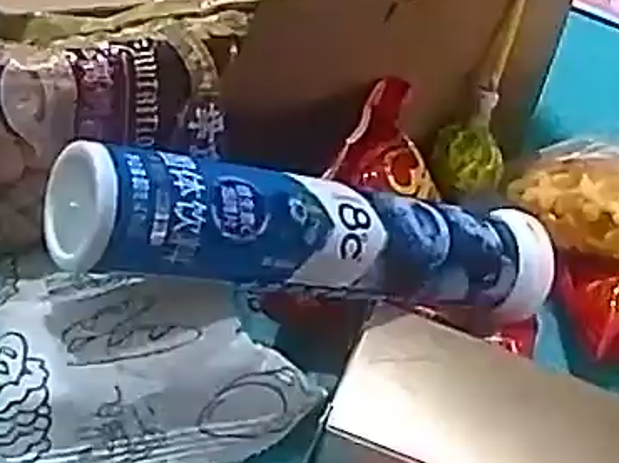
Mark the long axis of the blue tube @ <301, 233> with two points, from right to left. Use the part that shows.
<553, 272> and <46, 199>
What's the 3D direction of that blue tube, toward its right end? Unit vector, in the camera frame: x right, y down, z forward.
[0.77, 0.11, 0.63]
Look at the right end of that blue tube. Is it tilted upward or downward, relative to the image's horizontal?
Down
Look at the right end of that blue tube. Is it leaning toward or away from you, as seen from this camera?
Away
